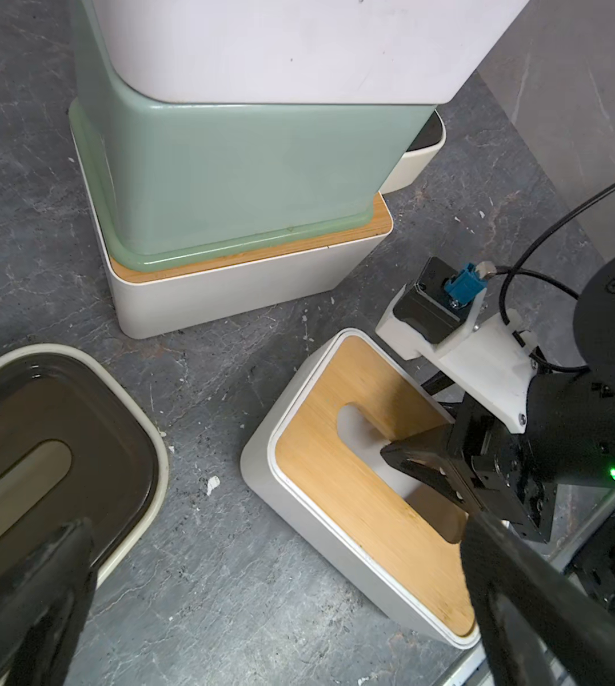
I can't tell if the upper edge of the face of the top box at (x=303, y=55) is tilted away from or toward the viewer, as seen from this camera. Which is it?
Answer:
toward
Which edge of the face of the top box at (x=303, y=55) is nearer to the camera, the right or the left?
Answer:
left
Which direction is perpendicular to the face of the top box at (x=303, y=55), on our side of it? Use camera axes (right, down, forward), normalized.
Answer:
x=0.39, y=0.89, z=-0.25
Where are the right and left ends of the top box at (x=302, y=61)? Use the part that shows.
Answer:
(x=509, y=66) and (x=103, y=57)
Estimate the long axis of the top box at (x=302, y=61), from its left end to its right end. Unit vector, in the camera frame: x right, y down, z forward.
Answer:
x=0.86, y=-0.25, z=0.45
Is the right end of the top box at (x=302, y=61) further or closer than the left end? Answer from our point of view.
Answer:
further
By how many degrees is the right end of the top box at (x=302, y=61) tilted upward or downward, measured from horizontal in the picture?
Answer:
down by 1°
